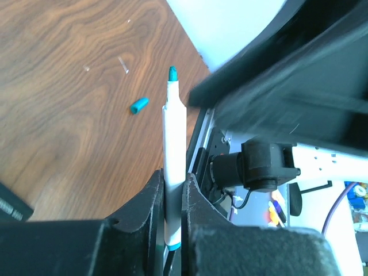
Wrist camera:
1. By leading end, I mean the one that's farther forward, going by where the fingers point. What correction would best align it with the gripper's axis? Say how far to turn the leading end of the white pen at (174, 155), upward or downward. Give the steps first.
Ends: upper (174, 66); lower (173, 250)
Axis, lower to upper (right, down, forward): x=0.02, y=-0.96, z=-0.27
Fingers: x=0.00, y=-0.74, z=0.67
Result: Turn it downward by 58°
